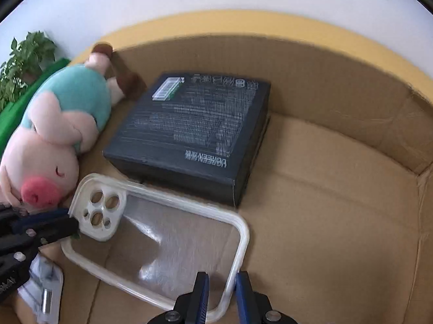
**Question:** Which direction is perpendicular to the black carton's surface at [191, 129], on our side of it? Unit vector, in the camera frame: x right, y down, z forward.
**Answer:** [-0.12, -0.51, -0.85]

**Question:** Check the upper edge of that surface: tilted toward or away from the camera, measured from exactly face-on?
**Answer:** away from the camera

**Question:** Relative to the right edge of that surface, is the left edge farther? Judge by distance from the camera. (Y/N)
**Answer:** Y

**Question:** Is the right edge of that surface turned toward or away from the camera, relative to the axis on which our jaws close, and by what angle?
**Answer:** toward the camera by 6°

